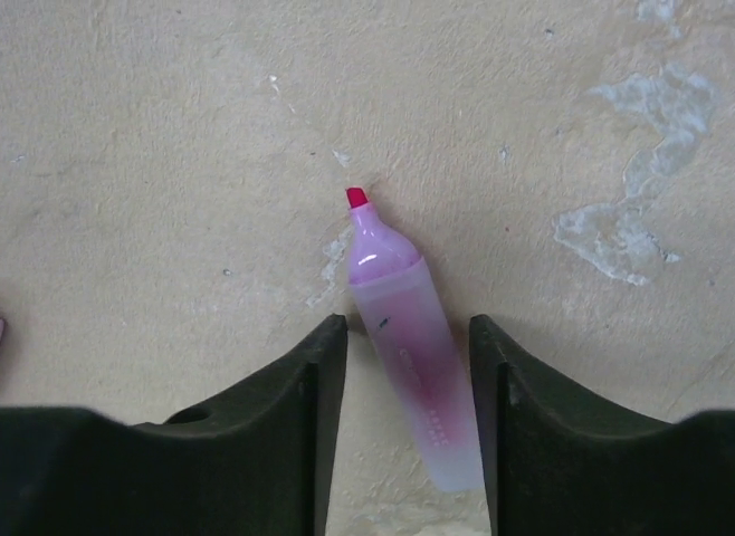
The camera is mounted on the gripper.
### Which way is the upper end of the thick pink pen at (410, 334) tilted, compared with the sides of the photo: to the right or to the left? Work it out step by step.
Ends: upper (355, 187); lower (469, 491)
Result: To the left

